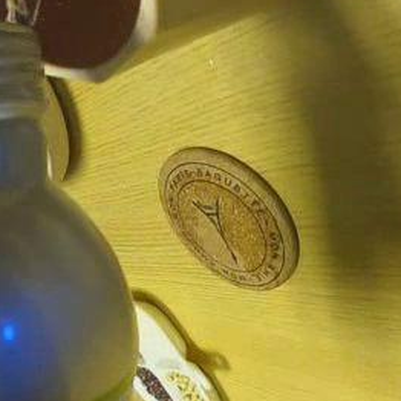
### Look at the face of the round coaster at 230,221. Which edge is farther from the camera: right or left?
The left edge.

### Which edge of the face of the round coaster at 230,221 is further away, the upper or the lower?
The lower edge.

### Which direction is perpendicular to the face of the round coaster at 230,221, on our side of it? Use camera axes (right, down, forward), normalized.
x=-0.63, y=0.47, z=-0.62

